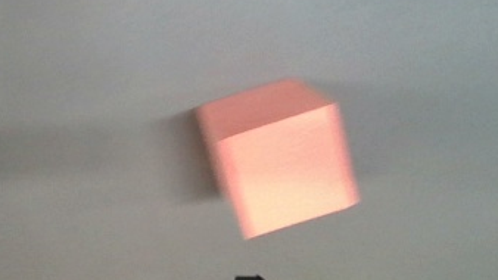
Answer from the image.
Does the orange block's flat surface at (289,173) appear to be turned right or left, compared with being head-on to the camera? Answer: right
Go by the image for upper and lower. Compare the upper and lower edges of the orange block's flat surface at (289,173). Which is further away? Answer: the lower edge
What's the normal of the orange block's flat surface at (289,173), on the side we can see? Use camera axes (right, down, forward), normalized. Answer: [0.24, 0.32, -0.92]
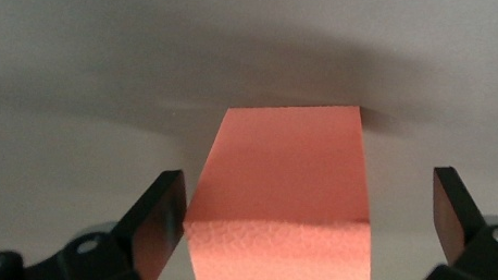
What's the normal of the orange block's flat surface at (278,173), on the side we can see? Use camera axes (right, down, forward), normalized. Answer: [-0.13, -0.77, -0.62]
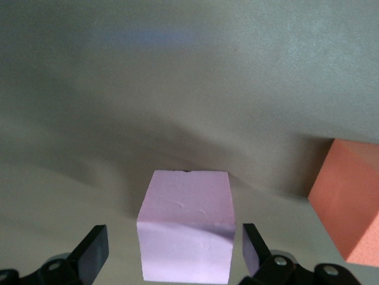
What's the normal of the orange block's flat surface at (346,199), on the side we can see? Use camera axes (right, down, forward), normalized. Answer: [-0.99, -0.15, -0.03]
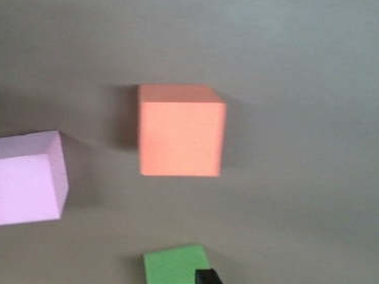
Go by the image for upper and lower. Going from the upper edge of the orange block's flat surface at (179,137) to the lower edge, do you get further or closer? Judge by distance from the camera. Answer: further
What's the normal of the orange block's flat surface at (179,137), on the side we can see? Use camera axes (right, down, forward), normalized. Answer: [0.14, 0.34, -0.93]
